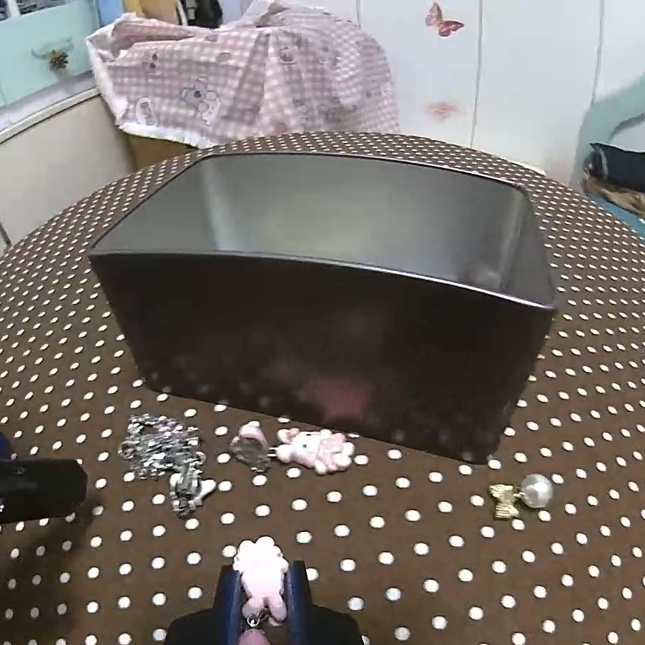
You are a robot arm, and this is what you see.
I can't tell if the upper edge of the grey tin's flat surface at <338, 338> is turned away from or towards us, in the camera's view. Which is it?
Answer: towards us
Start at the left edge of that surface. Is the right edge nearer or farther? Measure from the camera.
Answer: nearer
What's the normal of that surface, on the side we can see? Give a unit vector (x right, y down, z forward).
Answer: [-0.29, 0.60, -0.75]
